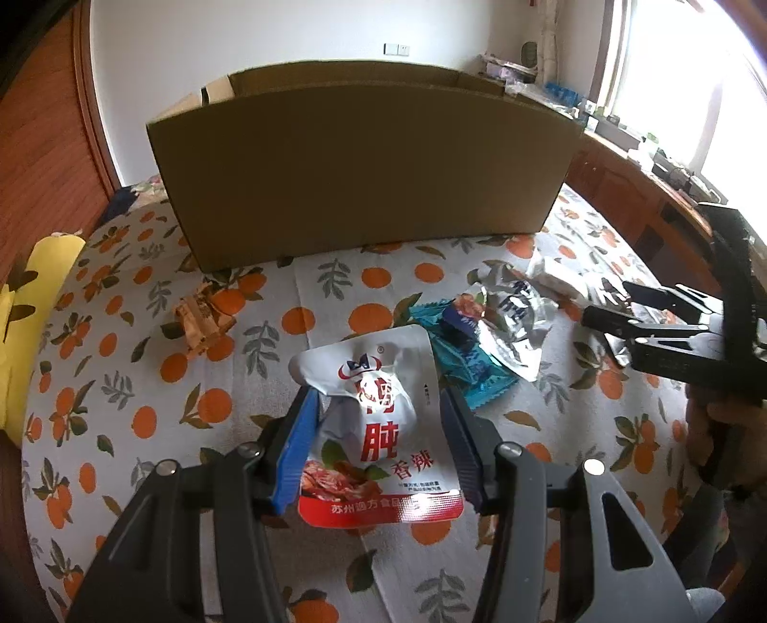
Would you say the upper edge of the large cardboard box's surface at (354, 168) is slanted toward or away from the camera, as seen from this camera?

Toward

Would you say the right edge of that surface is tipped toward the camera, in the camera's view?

No

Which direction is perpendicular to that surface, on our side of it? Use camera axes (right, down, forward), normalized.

(0.27, 0.80, -0.54)

